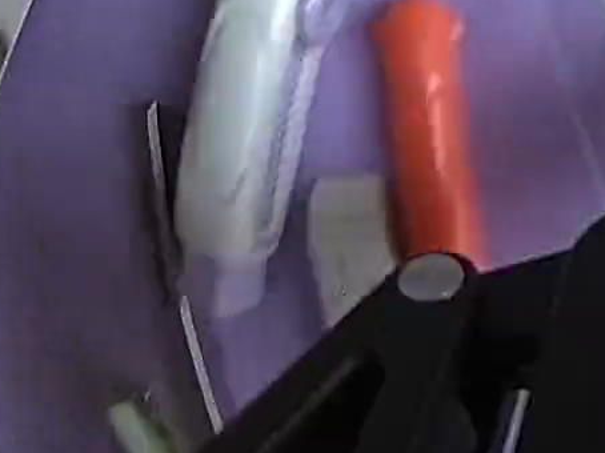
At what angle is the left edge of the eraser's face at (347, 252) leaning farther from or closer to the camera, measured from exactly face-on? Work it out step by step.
Normal (right, down, forward): (-0.44, 0.00, -0.90)
Result: 23 deg farther.
